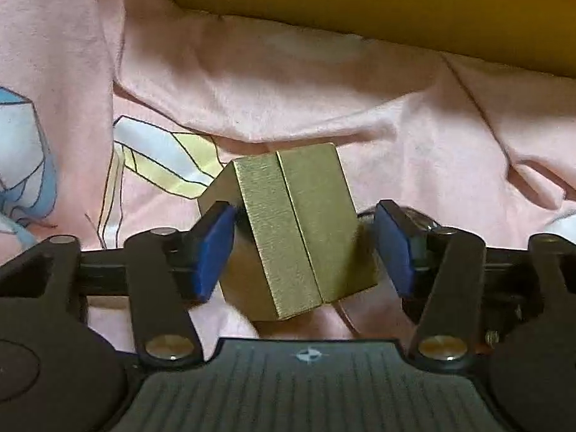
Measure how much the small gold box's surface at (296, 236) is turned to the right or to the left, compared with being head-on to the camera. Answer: 20 deg right
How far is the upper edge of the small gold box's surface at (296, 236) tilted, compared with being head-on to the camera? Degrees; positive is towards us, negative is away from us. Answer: -3
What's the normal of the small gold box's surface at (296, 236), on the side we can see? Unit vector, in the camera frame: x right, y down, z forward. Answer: x=0.33, y=-0.10, z=-0.94
